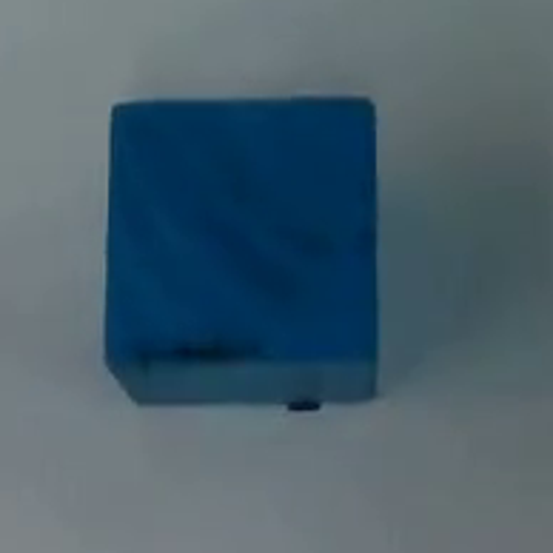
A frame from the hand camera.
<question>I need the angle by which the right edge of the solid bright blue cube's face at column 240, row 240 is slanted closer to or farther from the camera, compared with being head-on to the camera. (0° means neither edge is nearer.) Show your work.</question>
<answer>Normal (right, down, forward): x=-0.06, y=-0.24, z=-0.97
Result: 5 degrees closer.</answer>
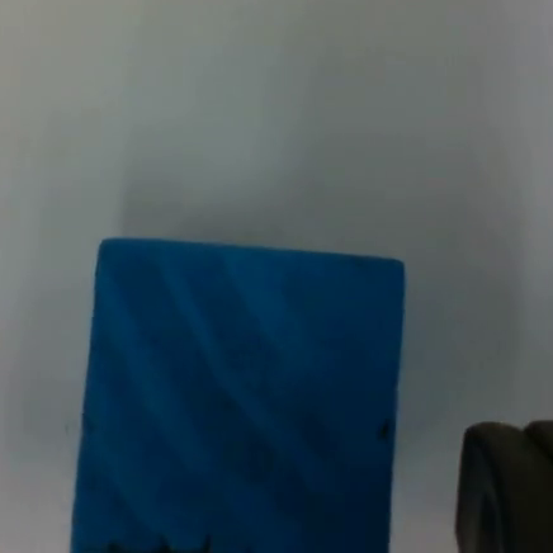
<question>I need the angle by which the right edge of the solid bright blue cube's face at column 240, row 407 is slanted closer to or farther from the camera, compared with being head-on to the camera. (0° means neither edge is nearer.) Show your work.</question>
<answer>Normal (right, down, forward): x=0.09, y=-0.09, z=-0.99
Result: 3 degrees farther.</answer>
